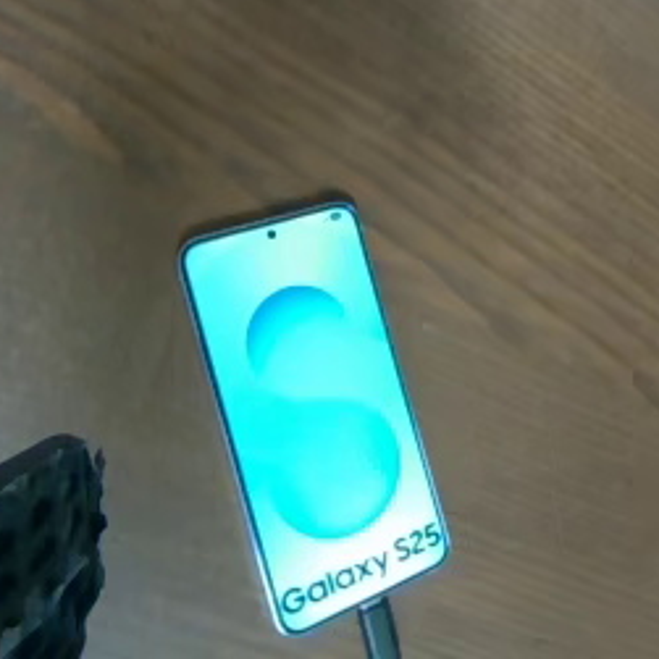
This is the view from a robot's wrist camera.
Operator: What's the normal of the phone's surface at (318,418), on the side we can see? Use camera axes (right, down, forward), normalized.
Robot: [0.30, 0.00, -0.95]
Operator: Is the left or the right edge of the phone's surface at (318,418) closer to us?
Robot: Left
